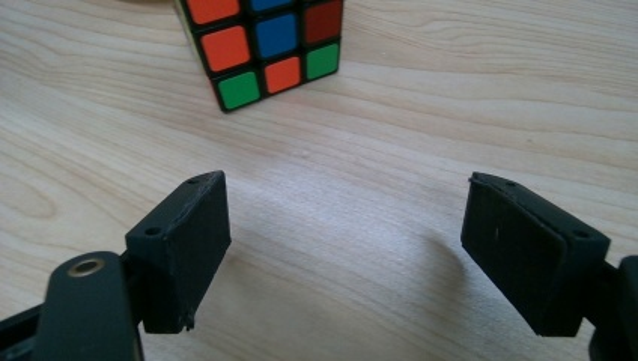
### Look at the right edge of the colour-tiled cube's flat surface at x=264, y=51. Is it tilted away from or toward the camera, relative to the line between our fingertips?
away from the camera

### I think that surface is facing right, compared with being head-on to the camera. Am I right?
yep

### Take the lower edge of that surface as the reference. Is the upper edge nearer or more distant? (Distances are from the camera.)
nearer

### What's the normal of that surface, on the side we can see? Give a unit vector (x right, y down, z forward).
(0.45, 0.76, -0.46)

